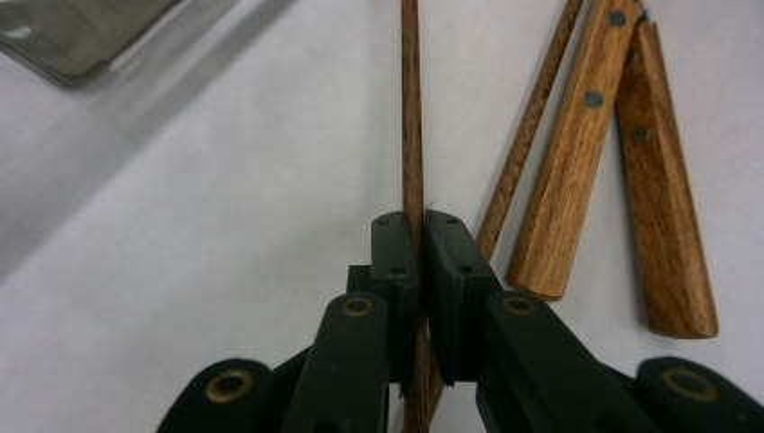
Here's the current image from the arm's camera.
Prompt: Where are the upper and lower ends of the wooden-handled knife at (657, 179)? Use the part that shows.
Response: (631, 23) and (683, 336)

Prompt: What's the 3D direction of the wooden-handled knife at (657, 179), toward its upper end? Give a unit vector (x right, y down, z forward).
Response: x=-0.04, y=-0.98, z=0.17

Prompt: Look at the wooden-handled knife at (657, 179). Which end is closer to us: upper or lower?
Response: lower

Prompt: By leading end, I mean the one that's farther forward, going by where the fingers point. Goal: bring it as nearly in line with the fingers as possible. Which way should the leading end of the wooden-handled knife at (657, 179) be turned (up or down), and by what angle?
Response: turn it 63° down

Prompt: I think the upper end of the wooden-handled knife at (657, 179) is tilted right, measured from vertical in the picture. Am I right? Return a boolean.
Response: false

